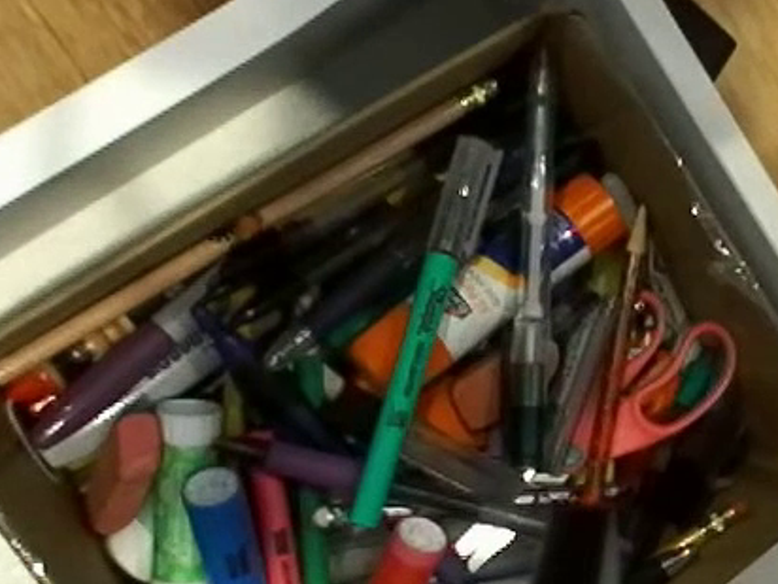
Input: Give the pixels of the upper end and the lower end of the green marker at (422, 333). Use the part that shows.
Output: (483, 141) and (360, 527)
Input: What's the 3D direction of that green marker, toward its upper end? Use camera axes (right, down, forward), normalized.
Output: (0.30, -0.93, 0.22)
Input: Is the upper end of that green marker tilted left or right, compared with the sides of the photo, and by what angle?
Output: 18° right
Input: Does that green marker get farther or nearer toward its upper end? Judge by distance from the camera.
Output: Farther
